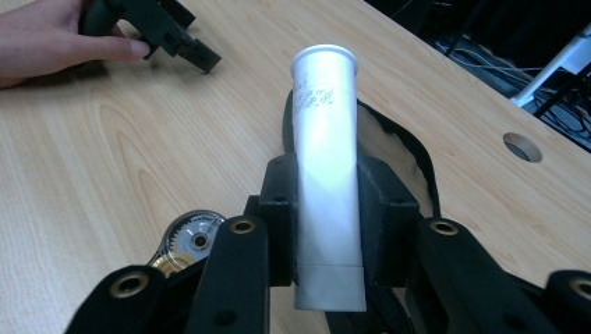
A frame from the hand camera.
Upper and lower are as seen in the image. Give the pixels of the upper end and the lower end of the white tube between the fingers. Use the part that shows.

325,44 and 331,311

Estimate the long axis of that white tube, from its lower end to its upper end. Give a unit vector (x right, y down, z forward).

(0.01, -0.95, 0.31)

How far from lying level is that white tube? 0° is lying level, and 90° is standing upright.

20°

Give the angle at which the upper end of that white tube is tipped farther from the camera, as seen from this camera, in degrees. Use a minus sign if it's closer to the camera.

19

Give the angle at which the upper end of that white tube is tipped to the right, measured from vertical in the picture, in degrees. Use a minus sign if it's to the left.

-1

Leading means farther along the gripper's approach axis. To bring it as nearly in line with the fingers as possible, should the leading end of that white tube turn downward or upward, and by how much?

Turn it 54° down

